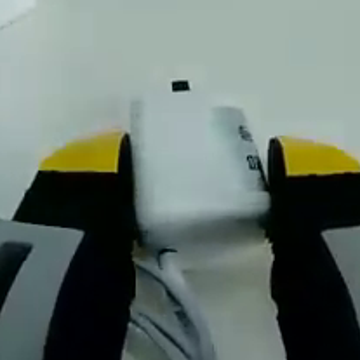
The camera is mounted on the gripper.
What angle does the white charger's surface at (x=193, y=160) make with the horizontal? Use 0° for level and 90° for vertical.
5 degrees
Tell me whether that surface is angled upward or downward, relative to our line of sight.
upward
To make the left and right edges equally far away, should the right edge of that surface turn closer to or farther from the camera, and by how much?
0 degrees
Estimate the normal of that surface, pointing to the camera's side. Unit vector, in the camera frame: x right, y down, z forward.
[-0.02, -0.61, -0.79]
